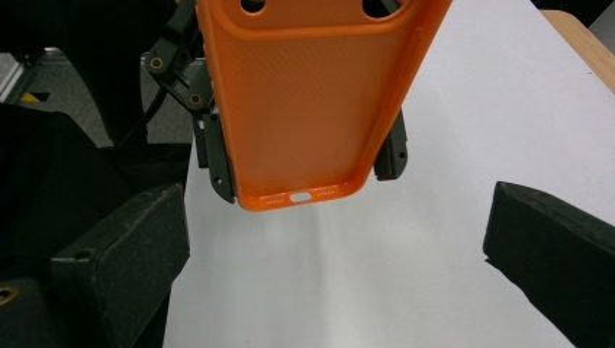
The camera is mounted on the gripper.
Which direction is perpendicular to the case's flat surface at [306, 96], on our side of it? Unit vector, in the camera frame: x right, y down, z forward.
x=0.22, y=0.82, z=-0.53

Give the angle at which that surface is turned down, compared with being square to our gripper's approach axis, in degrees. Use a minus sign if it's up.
39

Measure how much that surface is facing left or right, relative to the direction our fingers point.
16° right.

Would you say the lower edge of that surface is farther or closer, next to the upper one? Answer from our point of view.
Farther.

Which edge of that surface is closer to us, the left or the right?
Left.

